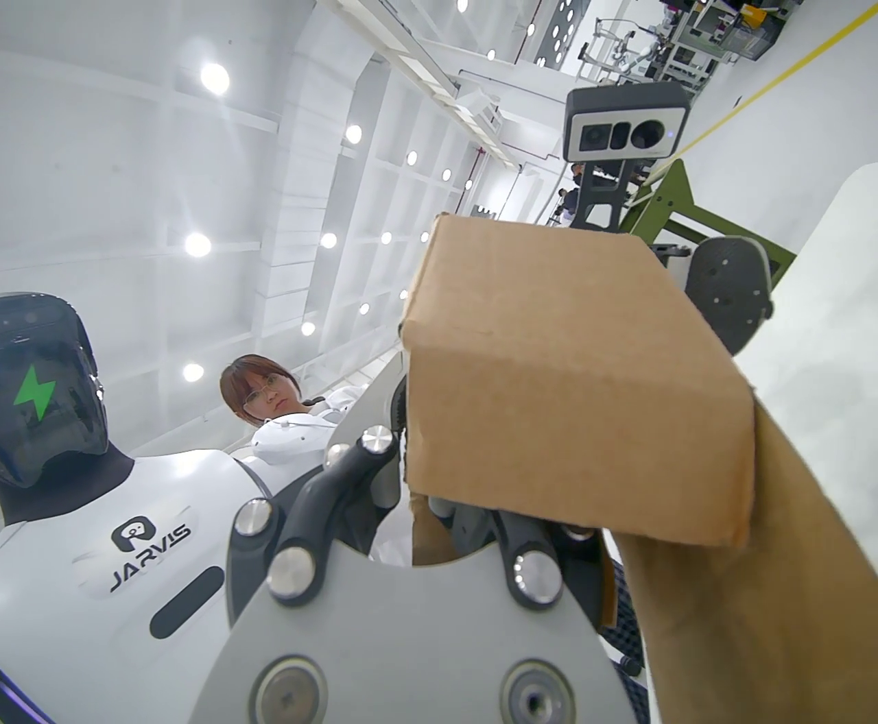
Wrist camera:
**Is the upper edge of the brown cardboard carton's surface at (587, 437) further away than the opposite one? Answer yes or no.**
no

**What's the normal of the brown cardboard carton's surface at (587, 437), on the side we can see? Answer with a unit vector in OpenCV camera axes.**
x=-0.14, y=0.14, z=-0.98

